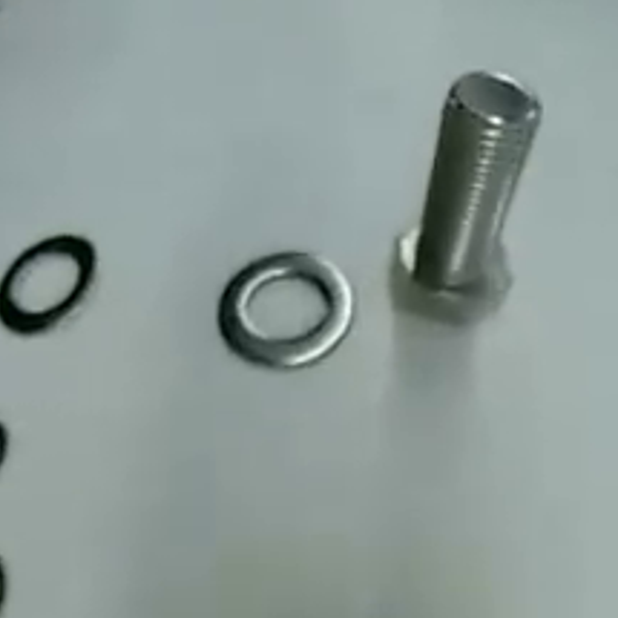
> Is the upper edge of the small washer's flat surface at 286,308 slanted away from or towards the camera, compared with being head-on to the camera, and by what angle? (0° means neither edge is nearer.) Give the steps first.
Normal (right, down, forward): (-0.05, -0.55, -0.84)
Result: away by 33 degrees
